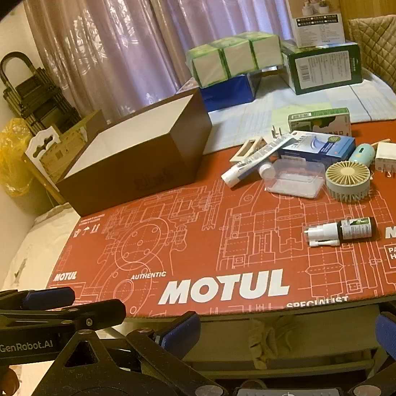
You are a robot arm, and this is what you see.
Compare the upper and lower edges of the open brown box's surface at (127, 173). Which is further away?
Lower.

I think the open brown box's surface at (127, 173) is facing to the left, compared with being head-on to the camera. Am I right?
Yes.

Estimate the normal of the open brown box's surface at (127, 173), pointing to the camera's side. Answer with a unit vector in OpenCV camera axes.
(-0.17, 0.66, -0.73)

